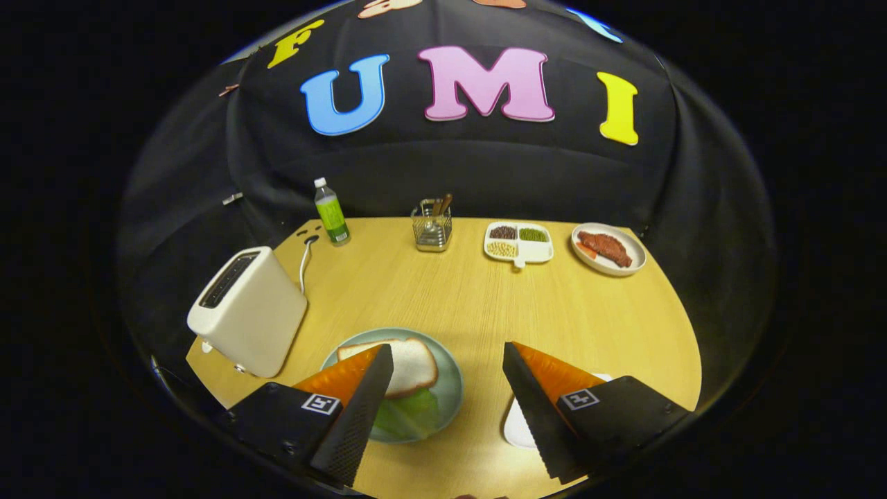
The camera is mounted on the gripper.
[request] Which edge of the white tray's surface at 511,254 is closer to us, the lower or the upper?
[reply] lower
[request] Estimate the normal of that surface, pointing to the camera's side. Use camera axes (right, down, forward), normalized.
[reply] x=-0.14, y=-0.78, z=-0.61
